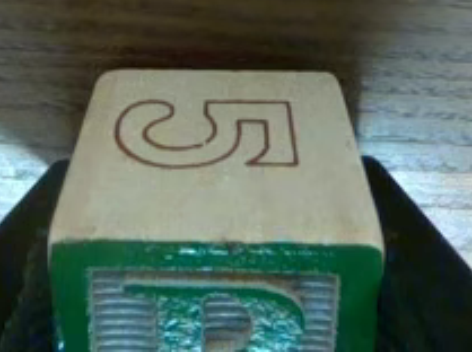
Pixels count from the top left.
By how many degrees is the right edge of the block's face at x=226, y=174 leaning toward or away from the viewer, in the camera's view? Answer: Away by 2 degrees
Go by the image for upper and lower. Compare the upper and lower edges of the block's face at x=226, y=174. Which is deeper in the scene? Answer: Upper
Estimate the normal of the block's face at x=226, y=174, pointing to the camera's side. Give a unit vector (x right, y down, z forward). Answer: (0.03, -0.70, -0.71)
